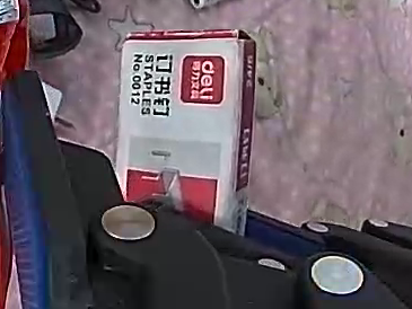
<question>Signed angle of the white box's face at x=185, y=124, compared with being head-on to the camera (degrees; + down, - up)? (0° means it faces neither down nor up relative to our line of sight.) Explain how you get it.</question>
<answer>Normal (right, down, forward): [-0.40, 0.11, -0.91]
Result: 5</answer>
